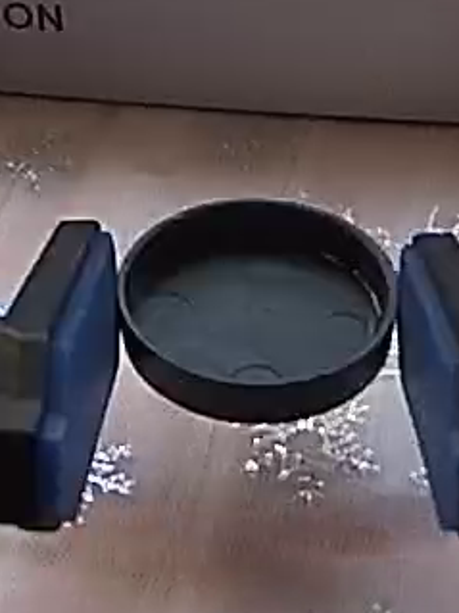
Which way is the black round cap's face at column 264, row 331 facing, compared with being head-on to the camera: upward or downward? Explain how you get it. Normal (right, down, forward): x=-0.01, y=-0.60, z=-0.80
Result: Upward
